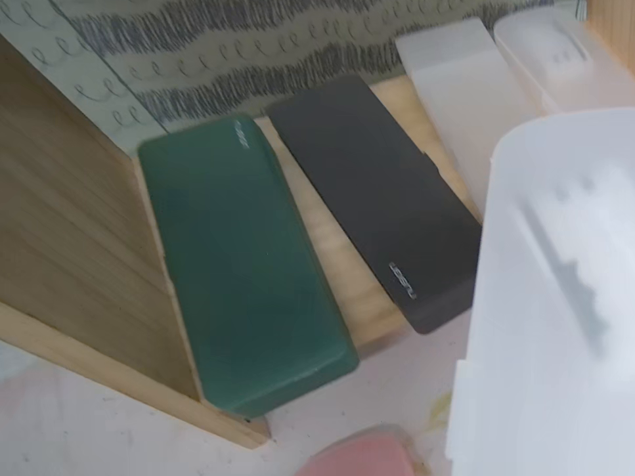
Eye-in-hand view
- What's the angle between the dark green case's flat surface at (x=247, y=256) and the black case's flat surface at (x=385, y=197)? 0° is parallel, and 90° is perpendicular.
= 1°
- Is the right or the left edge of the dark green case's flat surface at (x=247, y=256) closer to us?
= right
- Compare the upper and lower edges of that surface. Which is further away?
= upper
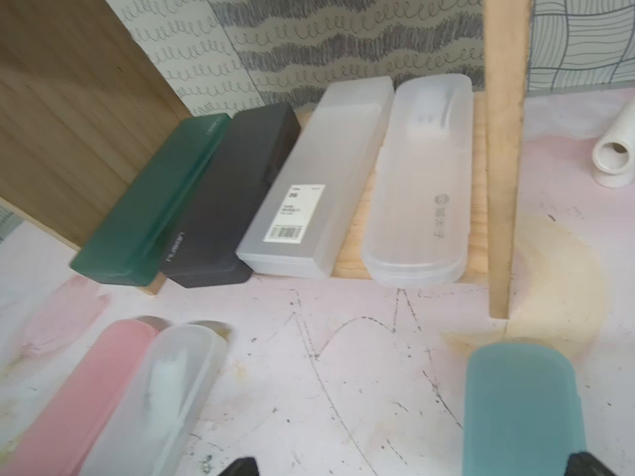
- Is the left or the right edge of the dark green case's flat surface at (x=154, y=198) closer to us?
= right
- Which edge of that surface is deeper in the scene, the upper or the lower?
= upper
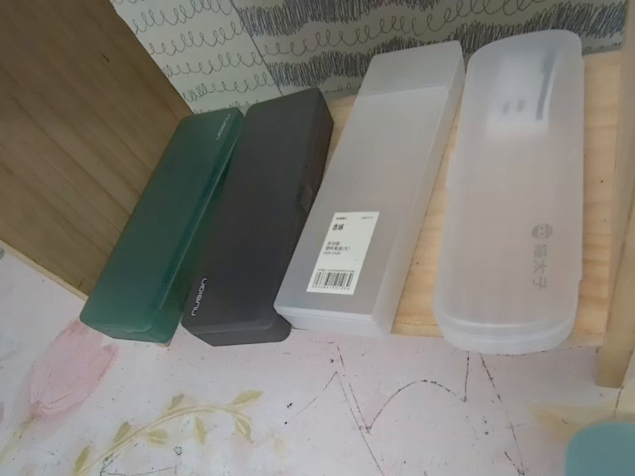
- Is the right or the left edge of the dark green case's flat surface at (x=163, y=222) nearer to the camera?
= right
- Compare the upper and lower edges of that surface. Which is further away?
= upper
